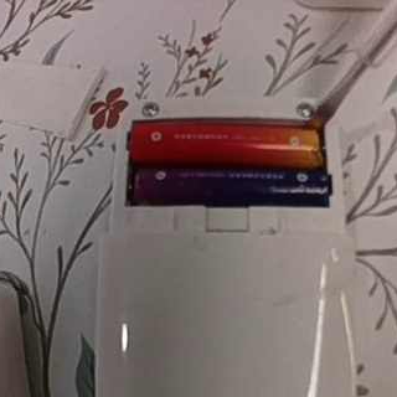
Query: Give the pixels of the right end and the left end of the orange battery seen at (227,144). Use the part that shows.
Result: (323,149) and (130,144)
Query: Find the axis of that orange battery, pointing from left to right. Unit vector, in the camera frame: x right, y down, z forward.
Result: x=1.00, y=0.02, z=-0.07
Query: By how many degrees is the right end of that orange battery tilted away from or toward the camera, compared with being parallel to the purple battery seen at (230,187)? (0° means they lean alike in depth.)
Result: away by 1 degree
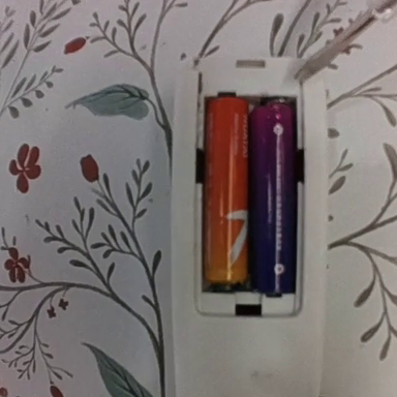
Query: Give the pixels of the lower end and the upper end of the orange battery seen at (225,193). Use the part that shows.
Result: (226,289) and (226,97)
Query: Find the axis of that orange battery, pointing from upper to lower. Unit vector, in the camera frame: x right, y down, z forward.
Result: x=0.00, y=1.00, z=-0.06
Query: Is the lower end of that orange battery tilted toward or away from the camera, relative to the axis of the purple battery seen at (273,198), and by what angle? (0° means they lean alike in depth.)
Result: 0 degrees
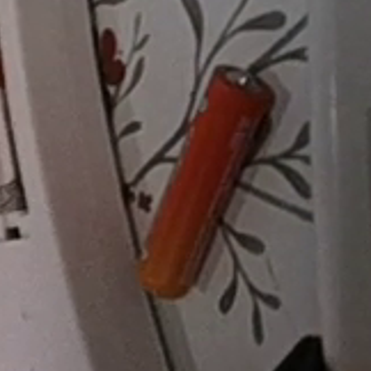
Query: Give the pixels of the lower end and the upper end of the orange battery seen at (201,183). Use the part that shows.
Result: (157,296) and (248,72)
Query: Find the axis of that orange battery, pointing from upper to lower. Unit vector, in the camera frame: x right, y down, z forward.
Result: x=-0.34, y=0.80, z=0.50
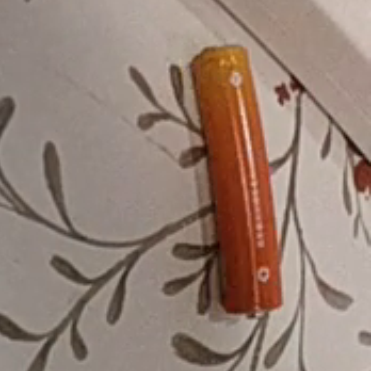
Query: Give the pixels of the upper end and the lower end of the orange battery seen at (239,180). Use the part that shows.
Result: (216,47) and (251,314)
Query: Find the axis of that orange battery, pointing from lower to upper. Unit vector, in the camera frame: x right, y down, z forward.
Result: x=-0.14, y=-0.99, z=0.08
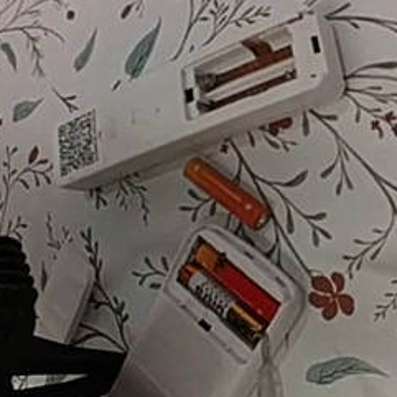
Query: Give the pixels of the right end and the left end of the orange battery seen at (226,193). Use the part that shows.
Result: (266,222) and (187,164)
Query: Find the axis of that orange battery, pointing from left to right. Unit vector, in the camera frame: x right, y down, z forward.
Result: x=0.65, y=0.51, z=-0.56
